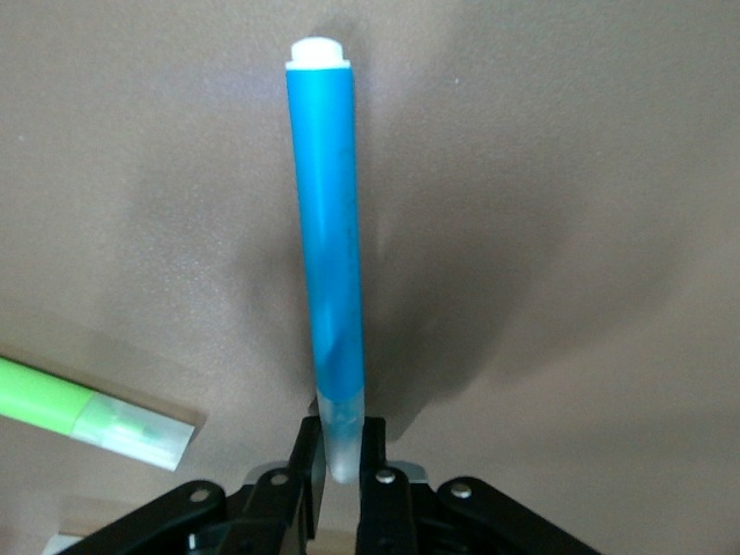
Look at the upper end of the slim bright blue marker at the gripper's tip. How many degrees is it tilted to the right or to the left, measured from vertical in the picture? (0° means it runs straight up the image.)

To the left by 4 deg.

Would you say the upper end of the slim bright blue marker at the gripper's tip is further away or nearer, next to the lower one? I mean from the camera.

Nearer.

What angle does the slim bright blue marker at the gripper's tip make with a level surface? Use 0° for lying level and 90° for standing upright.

6 deg.

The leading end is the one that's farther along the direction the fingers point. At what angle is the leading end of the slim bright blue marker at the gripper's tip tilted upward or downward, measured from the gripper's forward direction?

Downward by 66 deg.

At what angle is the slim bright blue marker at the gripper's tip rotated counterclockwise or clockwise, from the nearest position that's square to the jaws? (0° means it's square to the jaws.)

0 deg.

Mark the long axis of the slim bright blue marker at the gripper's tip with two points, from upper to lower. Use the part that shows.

column 317, row 37 and column 347, row 482

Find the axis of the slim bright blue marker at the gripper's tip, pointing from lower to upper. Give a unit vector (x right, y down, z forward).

(-0.02, -0.87, -0.50)

